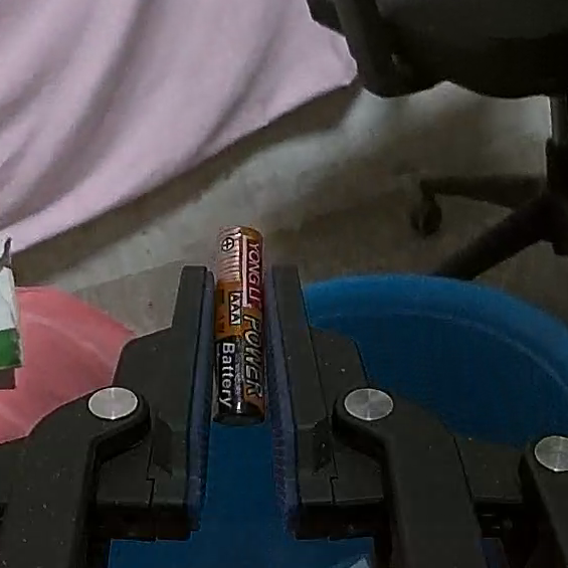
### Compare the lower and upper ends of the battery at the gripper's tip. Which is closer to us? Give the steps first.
Ends: lower (239,423); upper (239,227)
Axis, upper to lower (right, down, forward): (0.05, 0.78, -0.63)
Result: Lower

